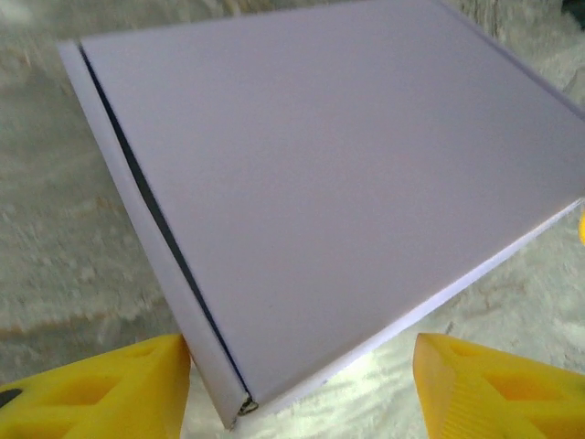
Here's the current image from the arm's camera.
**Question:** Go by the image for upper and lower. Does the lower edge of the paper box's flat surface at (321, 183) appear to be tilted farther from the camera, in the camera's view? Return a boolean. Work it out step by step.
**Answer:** Normal (right, down, forward): (0.19, -0.52, -0.83)
Result: False

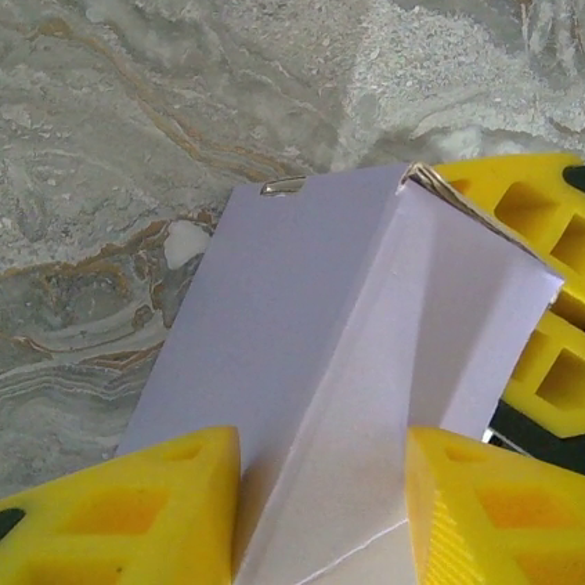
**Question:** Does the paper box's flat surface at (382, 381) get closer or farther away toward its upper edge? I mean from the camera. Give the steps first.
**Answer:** Normal (right, down, forward): (0.29, 0.14, -0.95)
Result: Closer.

